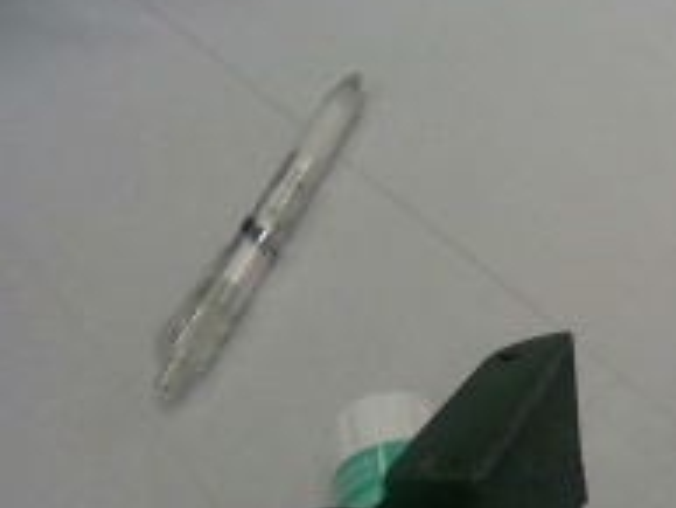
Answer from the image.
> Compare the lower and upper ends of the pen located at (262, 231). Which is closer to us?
The lower end.
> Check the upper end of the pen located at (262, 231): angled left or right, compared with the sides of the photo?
Right.
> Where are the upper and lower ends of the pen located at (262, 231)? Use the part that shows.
(360, 76) and (157, 397)
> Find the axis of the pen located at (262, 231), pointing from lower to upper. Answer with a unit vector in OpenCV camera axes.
[0.35, -0.72, 0.60]
